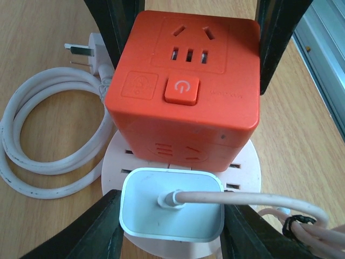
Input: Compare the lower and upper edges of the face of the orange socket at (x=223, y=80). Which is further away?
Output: Upper
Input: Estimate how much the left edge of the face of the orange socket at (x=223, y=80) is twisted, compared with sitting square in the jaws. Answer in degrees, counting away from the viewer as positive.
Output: 2
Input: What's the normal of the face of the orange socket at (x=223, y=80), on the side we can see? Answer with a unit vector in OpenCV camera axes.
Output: x=-0.04, y=-0.42, z=-0.91
